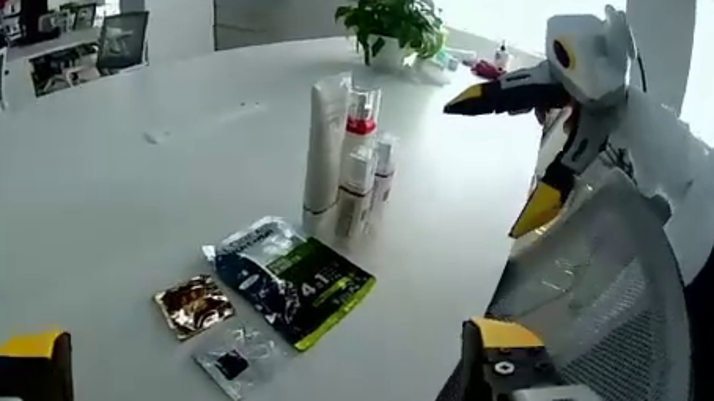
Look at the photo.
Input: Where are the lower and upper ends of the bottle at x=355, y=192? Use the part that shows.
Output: x=347, y=239 and x=362, y=146
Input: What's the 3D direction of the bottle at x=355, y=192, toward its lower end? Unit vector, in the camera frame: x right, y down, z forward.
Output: x=-0.14, y=0.85, z=0.51
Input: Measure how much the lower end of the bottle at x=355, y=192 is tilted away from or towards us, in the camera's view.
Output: 30° away
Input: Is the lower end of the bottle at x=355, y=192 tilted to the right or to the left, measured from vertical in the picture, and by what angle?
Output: 9° left
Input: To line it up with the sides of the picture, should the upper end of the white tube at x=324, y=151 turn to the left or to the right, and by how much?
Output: Turn it 6° left
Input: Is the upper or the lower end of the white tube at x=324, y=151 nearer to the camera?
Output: Upper
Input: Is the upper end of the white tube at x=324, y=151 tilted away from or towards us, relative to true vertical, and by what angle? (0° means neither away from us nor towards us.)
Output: 2° away
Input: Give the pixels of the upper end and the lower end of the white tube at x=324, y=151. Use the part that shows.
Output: x=332, y=71 and x=314, y=231
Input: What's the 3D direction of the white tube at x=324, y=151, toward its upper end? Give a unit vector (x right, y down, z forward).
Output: x=0.16, y=-0.82, z=-0.55
